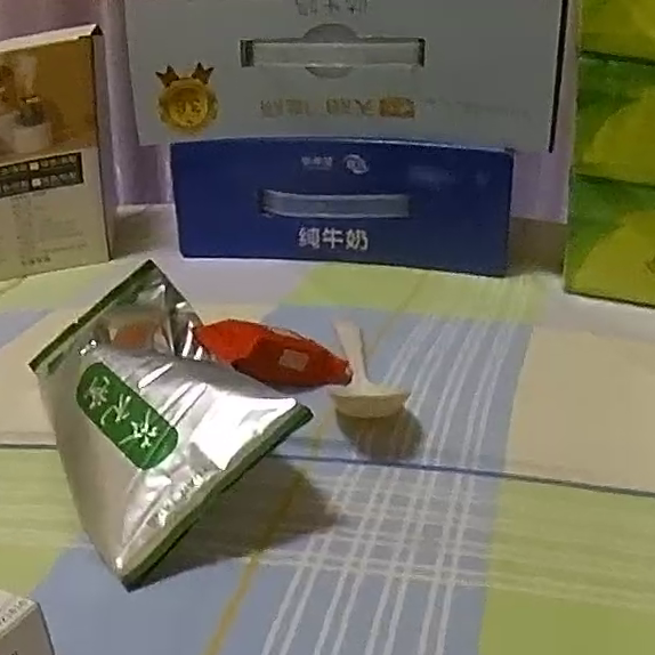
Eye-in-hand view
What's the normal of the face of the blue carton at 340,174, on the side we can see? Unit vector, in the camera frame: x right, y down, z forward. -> x=-0.28, y=0.30, z=-0.91
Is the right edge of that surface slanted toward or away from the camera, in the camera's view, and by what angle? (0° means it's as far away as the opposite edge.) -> 16° toward the camera
